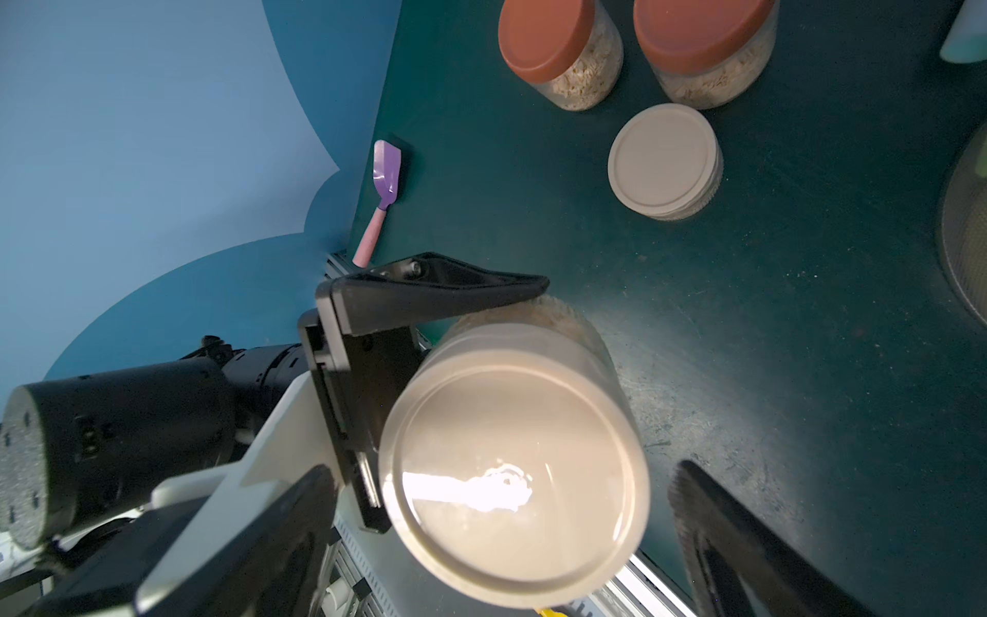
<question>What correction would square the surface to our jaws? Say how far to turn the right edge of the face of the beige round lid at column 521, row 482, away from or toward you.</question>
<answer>Turn it 7° away from me</answer>
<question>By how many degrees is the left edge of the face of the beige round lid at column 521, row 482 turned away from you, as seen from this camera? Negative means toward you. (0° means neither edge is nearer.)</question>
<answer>5</answer>
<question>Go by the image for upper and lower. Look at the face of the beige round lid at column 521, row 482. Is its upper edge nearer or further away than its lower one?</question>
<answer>Nearer</answer>
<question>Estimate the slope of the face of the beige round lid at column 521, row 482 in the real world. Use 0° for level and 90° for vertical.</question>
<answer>29°</answer>
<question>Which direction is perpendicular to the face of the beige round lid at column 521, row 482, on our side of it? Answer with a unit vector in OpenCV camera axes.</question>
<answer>x=-0.14, y=0.17, z=-0.98</answer>
